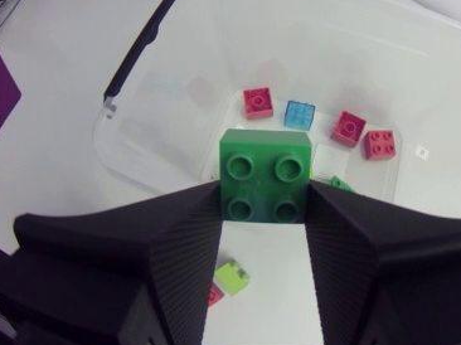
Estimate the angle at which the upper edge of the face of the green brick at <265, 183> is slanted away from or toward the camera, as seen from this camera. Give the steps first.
Normal (right, down, forward): x=-0.14, y=0.31, z=-0.94
Result: toward by 20°
